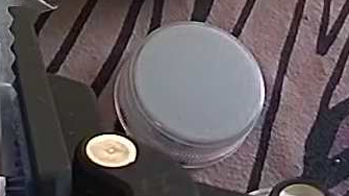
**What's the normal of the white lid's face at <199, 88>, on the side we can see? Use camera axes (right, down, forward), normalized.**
[0.31, -0.48, -0.82]

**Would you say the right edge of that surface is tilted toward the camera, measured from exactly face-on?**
no

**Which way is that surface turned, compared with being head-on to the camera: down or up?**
up

